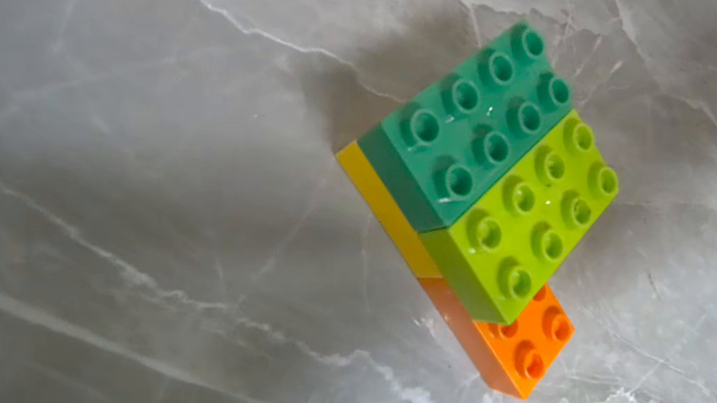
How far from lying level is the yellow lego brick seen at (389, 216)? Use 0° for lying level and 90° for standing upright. 1°
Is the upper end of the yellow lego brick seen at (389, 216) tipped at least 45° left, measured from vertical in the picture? No
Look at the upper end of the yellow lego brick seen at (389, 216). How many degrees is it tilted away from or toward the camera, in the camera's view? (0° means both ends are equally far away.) 8° toward the camera
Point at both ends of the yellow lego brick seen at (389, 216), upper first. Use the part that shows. (344, 148) and (434, 283)
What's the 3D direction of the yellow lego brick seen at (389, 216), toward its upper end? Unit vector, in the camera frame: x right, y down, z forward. [-0.58, -0.81, -0.07]
